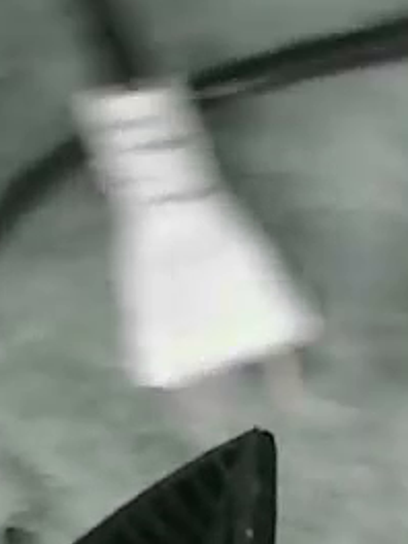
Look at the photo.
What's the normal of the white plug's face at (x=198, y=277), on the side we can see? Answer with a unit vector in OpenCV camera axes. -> x=-0.05, y=0.37, z=-0.93
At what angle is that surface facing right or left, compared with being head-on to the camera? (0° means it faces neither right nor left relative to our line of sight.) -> Left by 3 deg.
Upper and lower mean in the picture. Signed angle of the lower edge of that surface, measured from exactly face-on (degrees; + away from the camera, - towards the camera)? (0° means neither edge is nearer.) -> 22
